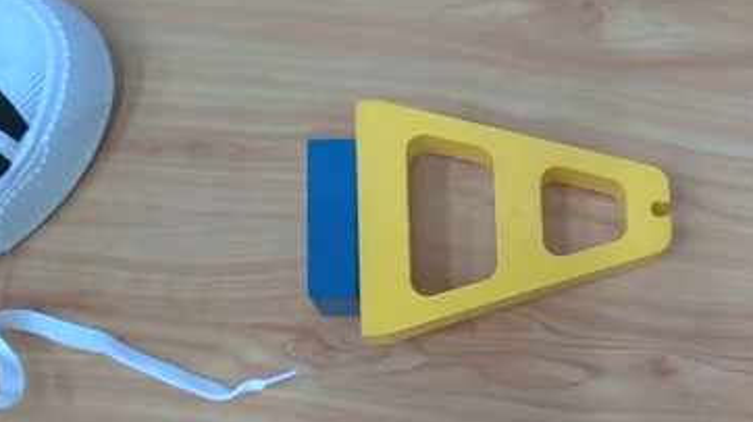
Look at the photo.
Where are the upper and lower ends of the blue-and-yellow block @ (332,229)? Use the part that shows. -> (330,139) and (333,315)
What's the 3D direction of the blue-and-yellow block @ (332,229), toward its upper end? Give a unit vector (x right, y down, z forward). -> [0.00, -0.94, 0.35]
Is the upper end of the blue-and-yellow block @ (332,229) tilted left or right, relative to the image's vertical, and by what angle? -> left by 1 degree
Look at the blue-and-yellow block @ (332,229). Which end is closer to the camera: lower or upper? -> lower
